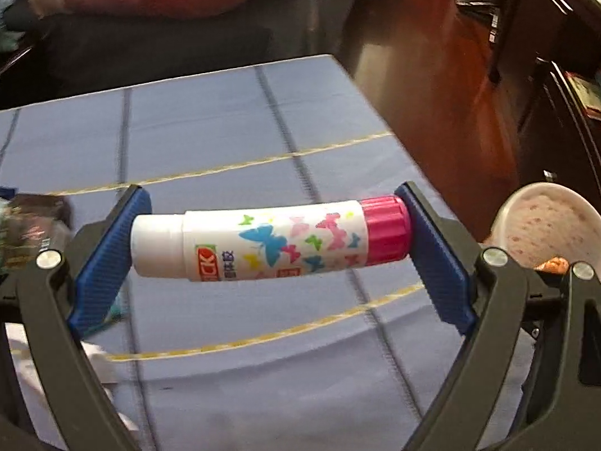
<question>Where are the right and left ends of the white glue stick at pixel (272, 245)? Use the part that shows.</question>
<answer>(412, 223) and (130, 250)</answer>
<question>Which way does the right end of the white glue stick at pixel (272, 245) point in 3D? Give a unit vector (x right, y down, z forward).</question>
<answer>(0.98, -0.11, 0.14)</answer>
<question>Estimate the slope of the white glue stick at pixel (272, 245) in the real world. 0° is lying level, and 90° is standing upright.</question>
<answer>1 deg</answer>
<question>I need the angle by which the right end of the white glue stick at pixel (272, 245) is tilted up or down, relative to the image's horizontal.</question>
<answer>Up by 5 deg</answer>
